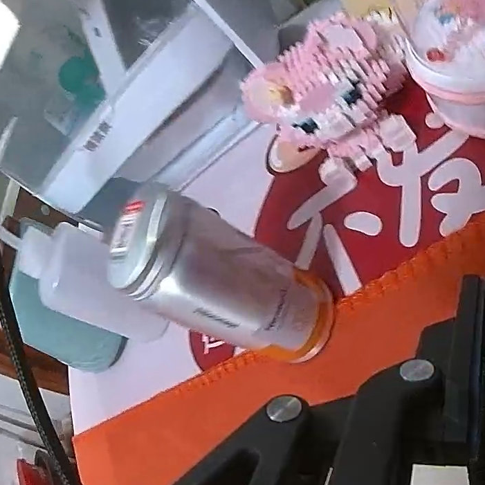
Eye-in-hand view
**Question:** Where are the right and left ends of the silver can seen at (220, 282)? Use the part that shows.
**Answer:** (330, 332) and (116, 222)

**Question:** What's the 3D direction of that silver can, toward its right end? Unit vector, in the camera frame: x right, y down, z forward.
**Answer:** [0.75, 0.42, 0.51]

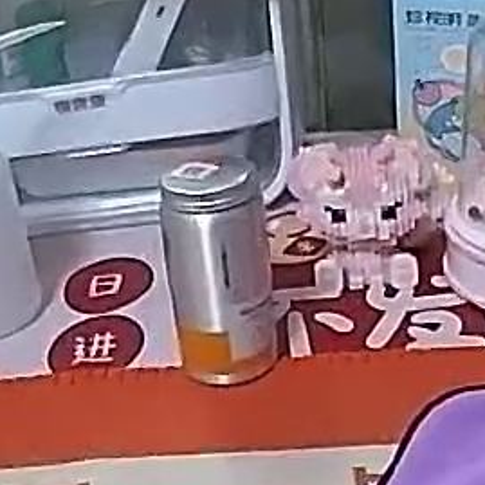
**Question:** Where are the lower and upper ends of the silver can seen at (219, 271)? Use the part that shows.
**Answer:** (235, 383) and (204, 159)

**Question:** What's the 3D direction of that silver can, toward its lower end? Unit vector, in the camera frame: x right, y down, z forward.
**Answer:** [0.12, 0.91, 0.41]

